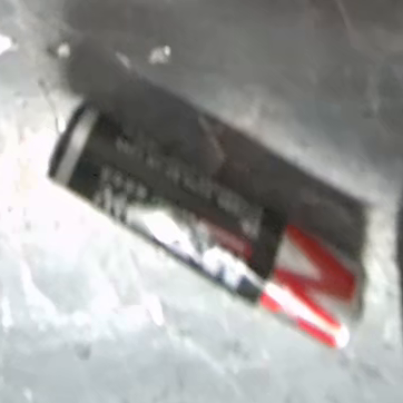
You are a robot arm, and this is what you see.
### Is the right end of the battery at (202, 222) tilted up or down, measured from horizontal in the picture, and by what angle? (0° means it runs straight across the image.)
31° down

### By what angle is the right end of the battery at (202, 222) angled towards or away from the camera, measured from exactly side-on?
7° towards

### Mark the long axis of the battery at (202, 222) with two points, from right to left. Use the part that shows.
(357, 316) and (61, 137)

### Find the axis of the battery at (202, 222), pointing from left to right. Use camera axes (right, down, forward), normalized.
[0.89, 0.44, -0.13]

